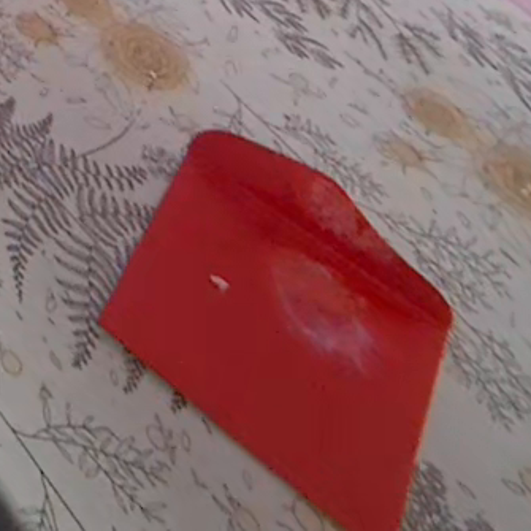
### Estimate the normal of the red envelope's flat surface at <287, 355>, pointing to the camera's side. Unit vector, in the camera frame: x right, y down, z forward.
[0.33, -0.57, -0.75]

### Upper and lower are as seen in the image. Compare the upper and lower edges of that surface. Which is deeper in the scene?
The upper edge.

